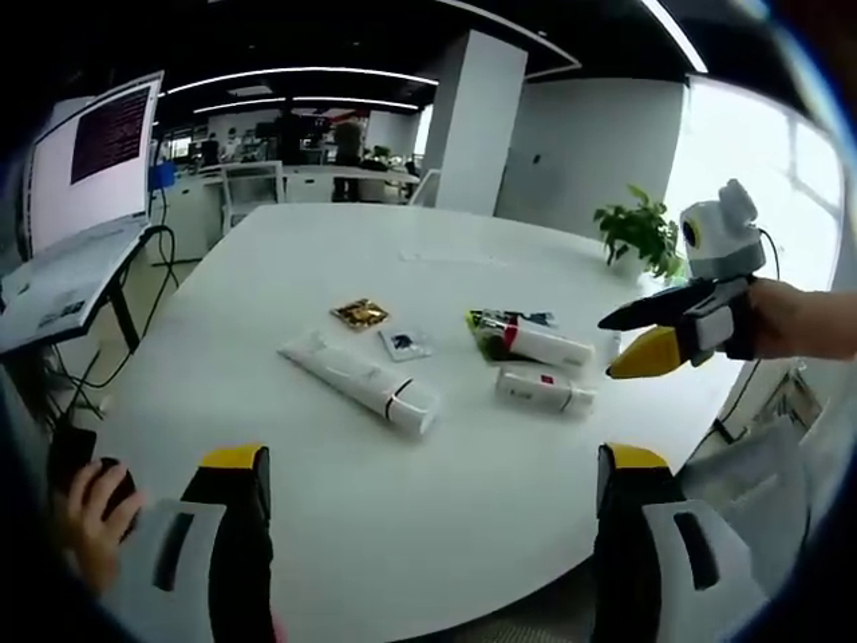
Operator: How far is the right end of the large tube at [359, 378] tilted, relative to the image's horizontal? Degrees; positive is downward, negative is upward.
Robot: 29
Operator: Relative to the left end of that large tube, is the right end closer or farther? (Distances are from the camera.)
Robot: closer
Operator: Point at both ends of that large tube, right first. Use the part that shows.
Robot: [434, 417] and [288, 335]
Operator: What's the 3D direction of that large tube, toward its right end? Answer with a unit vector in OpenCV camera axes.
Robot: x=0.82, y=0.27, z=-0.50
